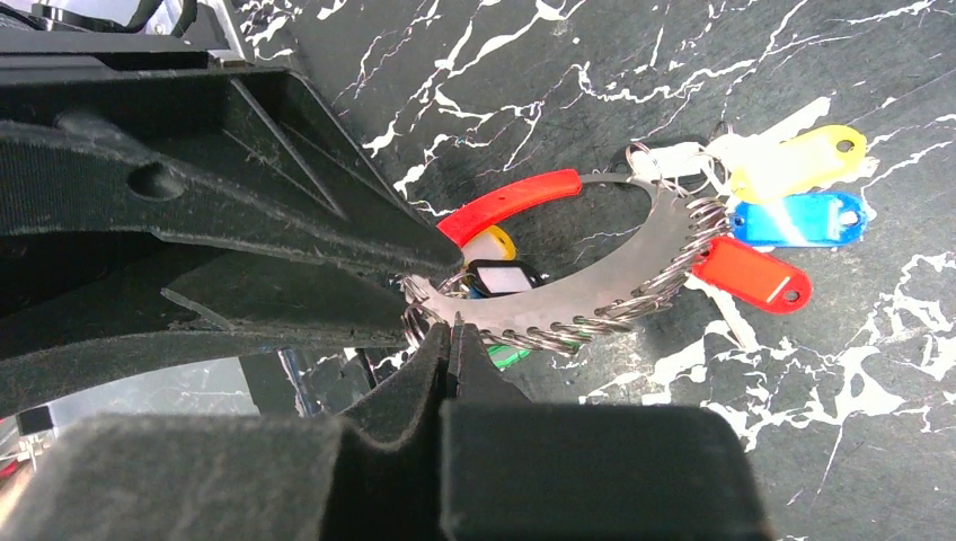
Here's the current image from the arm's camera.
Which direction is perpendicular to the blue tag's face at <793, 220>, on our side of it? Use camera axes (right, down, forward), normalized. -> x=-0.46, y=0.04, z=-0.89
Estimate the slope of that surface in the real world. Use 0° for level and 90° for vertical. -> 2°
